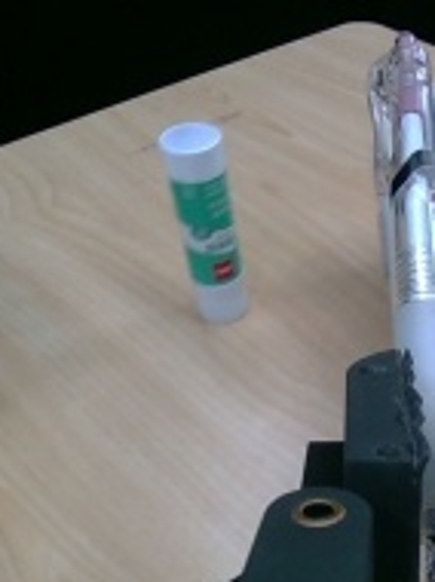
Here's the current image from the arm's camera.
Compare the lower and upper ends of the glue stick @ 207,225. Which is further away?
Lower
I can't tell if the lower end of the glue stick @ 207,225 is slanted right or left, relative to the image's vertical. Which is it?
Right
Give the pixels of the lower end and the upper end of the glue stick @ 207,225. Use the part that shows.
226,321 and 187,123
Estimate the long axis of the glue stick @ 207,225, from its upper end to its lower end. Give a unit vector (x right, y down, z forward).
(0.14, 0.77, 0.62)
